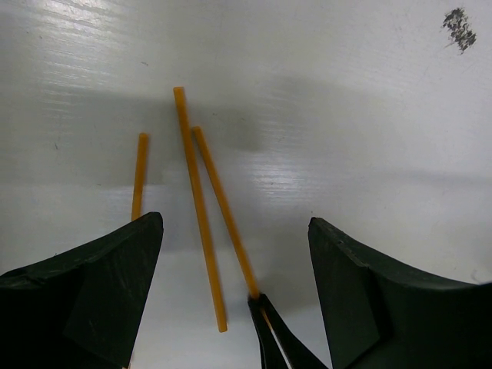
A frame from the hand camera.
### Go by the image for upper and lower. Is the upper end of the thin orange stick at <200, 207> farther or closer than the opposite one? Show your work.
Ends: upper <177, 86>; lower <223, 331>
Axis, lower to upper (right, down, forward): [-0.08, -0.86, -0.51]
Result: closer

